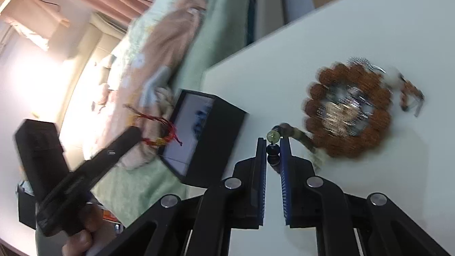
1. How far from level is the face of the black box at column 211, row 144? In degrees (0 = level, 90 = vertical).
89 deg
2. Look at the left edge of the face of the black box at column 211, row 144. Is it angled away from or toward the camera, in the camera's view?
Toward
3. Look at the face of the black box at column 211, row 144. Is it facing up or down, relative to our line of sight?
Down
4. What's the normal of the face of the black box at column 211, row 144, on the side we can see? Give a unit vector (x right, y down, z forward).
[0.59, 0.20, -0.78]
